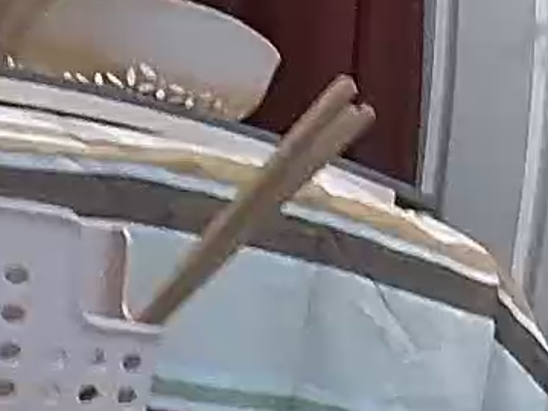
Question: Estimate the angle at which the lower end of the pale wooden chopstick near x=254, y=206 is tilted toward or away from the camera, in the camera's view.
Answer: 6 degrees toward

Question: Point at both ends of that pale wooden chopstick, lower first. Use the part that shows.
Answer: x=144, y=326 and x=363, y=90

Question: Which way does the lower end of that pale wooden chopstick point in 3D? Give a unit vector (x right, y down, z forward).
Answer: (-0.67, 0.74, -0.12)

